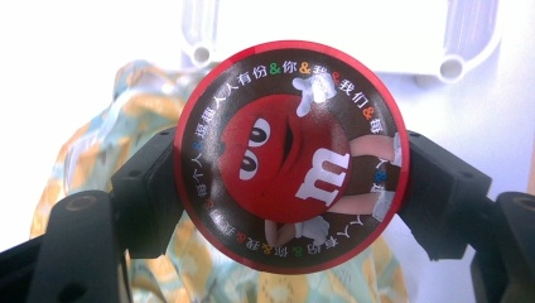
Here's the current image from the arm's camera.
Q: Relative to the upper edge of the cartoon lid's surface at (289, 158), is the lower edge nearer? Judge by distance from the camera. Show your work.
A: Normal (right, down, forward): x=-0.11, y=0.17, z=-0.98
Result: Nope.
